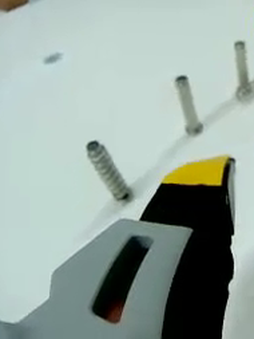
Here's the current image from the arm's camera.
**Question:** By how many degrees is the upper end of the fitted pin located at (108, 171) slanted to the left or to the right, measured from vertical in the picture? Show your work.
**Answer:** Ends: upper (91, 141); lower (126, 201)
Result: 31 degrees left

